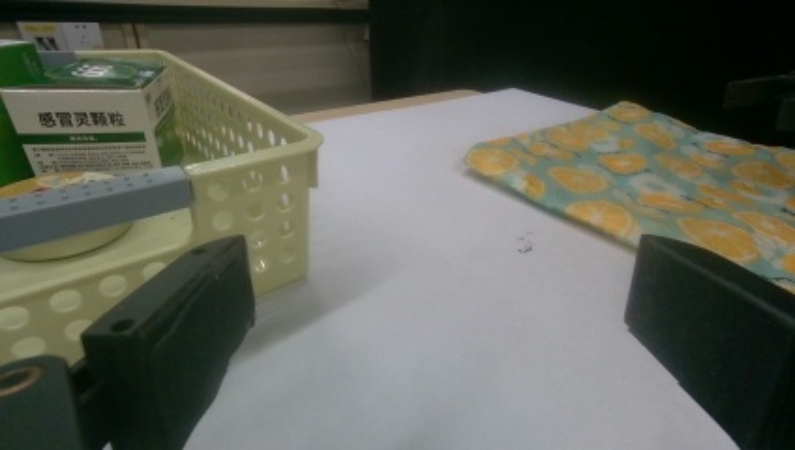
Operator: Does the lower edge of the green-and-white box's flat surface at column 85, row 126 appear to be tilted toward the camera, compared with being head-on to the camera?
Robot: no
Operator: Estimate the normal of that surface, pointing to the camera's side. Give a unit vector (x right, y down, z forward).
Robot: x=0.29, y=0.49, z=-0.82
